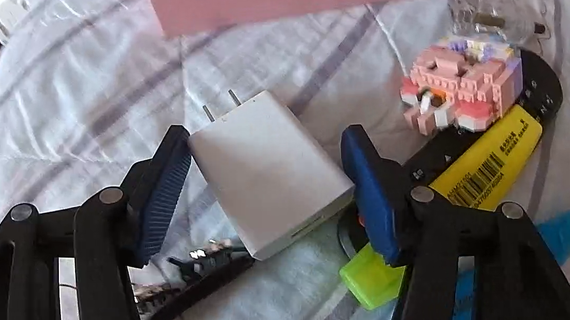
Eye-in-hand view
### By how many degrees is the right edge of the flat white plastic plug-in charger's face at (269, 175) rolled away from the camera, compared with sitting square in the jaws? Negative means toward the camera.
-12

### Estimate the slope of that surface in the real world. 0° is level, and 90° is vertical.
9 degrees

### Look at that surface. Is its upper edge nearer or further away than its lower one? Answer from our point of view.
further away

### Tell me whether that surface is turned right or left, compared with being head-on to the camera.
left

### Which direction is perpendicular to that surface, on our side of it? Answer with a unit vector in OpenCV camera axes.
(-0.13, -0.36, -0.92)

